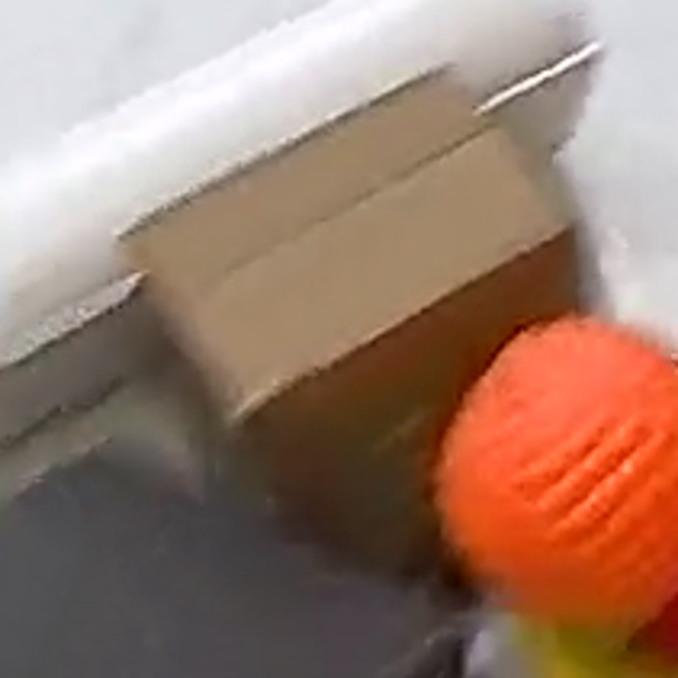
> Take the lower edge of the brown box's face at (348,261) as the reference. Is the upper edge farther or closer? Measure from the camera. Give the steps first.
Normal (right, down, forward): (-0.24, -0.64, -0.73)
Result: Farther.
